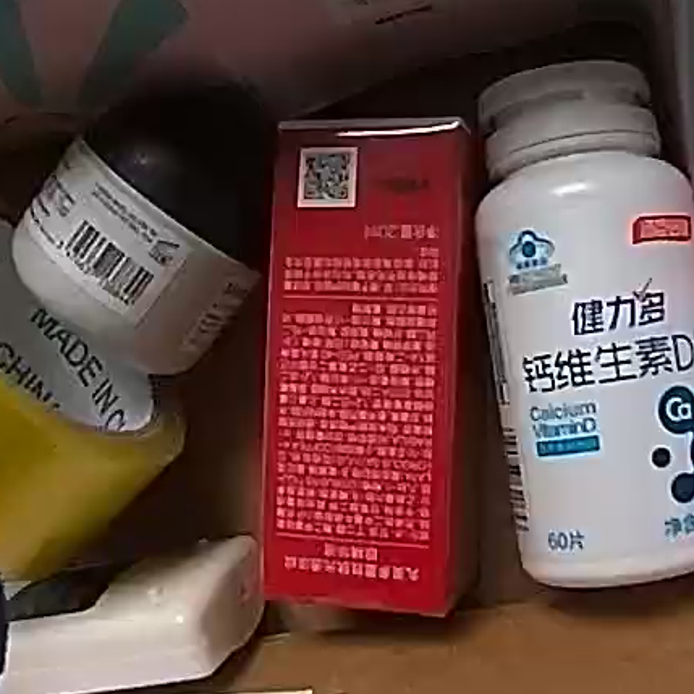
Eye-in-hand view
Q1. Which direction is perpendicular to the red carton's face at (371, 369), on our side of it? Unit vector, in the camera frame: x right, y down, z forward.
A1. x=-0.27, y=0.01, z=-0.96

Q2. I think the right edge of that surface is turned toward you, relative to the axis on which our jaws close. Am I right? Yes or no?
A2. yes

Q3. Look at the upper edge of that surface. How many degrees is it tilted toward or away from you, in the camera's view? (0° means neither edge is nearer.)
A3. 2° toward

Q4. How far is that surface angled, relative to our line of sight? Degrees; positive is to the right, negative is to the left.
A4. -14

